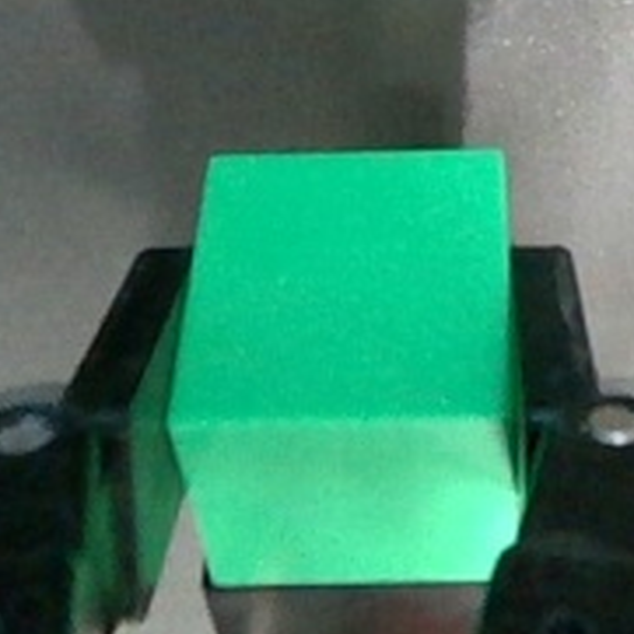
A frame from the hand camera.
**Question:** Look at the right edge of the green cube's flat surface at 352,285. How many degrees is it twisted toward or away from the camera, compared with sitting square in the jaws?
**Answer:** Away by 2°.

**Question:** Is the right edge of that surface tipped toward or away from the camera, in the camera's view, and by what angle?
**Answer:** Toward by 2°.

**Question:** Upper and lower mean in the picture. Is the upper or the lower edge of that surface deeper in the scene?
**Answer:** Upper.

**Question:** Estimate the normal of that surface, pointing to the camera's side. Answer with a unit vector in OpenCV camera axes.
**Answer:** x=-0.05, y=-0.59, z=-0.81

